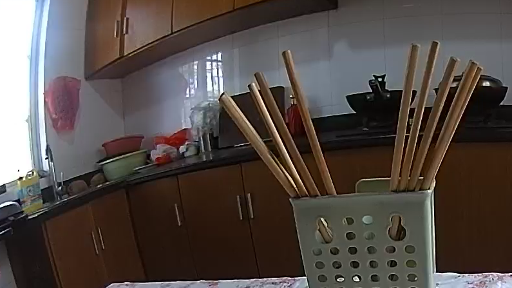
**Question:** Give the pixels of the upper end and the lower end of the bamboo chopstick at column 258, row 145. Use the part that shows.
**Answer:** column 221, row 93 and column 296, row 196

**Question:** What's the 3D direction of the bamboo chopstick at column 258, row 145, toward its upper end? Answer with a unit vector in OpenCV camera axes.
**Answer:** x=-0.60, y=-0.79, z=-0.11

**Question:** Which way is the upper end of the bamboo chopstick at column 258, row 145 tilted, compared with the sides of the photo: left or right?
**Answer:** left

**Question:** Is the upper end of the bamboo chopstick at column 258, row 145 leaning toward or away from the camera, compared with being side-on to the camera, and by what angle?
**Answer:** toward by 7°

